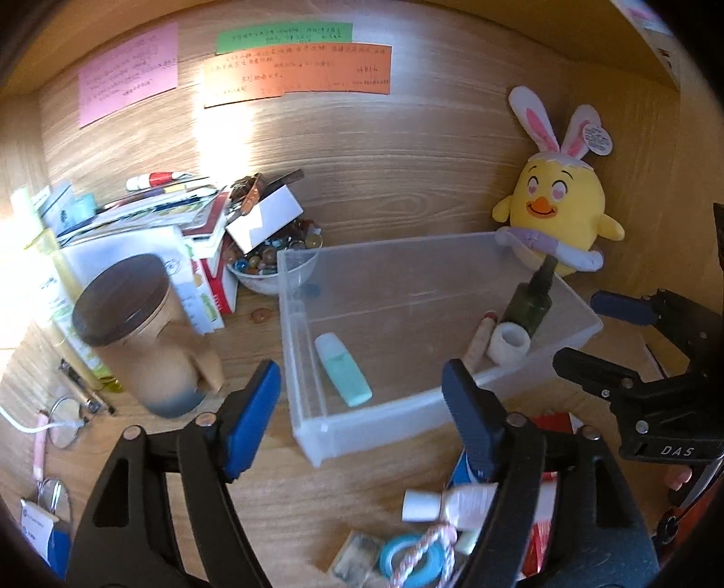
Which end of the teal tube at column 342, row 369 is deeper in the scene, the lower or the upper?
Upper
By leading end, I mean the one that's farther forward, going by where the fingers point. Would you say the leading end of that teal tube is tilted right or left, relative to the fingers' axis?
Left
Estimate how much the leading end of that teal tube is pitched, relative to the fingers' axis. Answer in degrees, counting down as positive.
-32
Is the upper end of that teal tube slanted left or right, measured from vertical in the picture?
Left
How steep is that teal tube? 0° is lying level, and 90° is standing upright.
5°
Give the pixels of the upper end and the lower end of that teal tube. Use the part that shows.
column 322, row 333 and column 362, row 405
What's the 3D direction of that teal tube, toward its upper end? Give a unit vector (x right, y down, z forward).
(-0.47, -0.66, 0.59)
